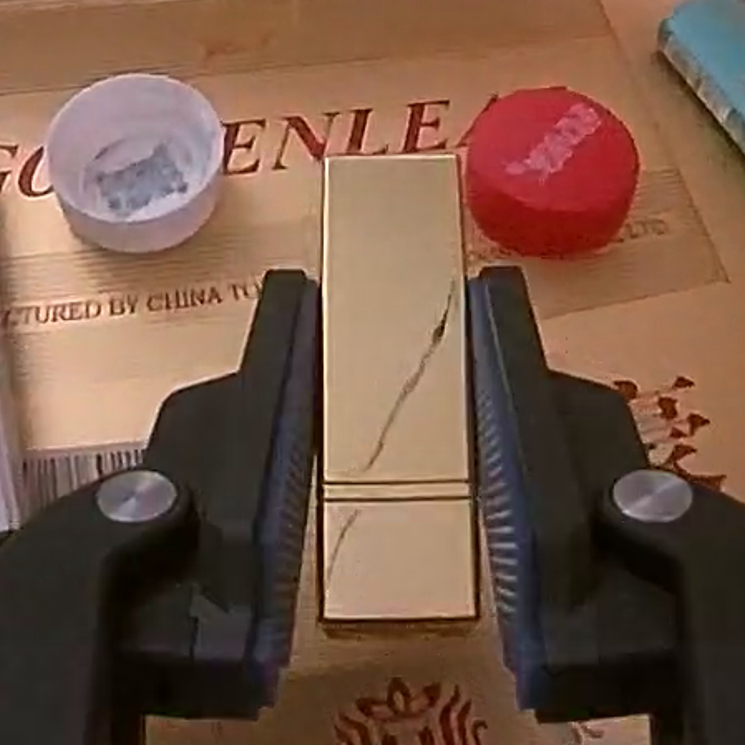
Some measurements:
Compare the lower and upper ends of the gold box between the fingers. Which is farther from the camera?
upper
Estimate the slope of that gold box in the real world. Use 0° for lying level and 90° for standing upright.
1 degree
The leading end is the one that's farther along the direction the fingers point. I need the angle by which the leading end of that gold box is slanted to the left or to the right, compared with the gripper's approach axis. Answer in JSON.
{"direction": "left", "degrees": 3}
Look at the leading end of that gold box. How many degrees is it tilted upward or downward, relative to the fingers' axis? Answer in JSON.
{"direction": "up", "degrees": 33}
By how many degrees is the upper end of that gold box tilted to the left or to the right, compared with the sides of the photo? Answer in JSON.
{"direction": "left", "degrees": 2}
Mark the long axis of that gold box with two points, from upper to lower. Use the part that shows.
[386, 155] and [407, 623]
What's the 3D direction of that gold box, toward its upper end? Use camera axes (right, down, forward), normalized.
[-0.03, -0.92, 0.38]
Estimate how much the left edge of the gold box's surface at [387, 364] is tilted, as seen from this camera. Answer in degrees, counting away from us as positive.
-2
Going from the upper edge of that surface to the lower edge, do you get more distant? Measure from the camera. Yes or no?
no
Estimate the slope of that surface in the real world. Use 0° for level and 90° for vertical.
4 degrees
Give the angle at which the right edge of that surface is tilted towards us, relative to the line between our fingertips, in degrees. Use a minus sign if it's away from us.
-2
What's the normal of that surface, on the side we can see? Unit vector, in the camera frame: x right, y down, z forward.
[0.02, -0.39, -0.92]
